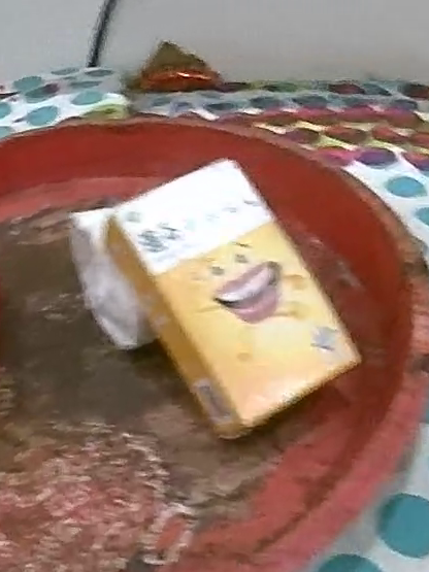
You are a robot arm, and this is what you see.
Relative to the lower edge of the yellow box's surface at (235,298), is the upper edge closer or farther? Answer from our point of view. Farther
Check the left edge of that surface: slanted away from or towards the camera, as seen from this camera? Towards the camera
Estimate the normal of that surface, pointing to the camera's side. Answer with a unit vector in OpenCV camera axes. (0.29, -0.33, -0.90)
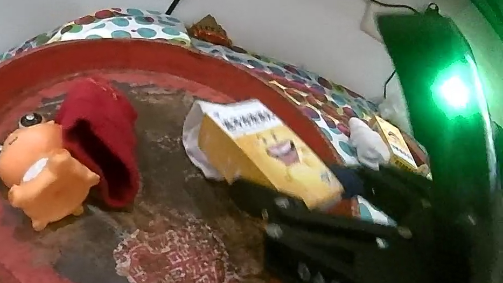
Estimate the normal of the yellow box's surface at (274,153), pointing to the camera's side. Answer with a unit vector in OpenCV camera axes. (0.31, -0.73, -0.60)
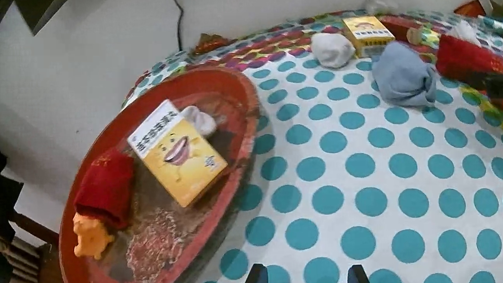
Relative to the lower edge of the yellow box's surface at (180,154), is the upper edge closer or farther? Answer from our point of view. Farther
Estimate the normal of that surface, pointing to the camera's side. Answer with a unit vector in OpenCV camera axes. (0.03, -0.23, -0.97)
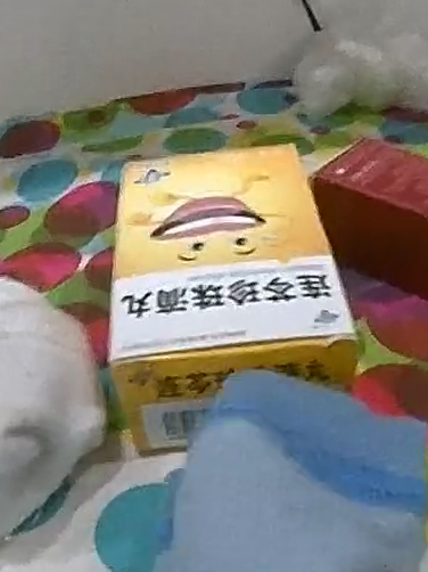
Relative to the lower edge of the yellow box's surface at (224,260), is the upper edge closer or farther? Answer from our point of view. Farther
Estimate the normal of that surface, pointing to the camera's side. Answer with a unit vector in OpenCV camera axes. (-0.09, -0.78, -0.62)
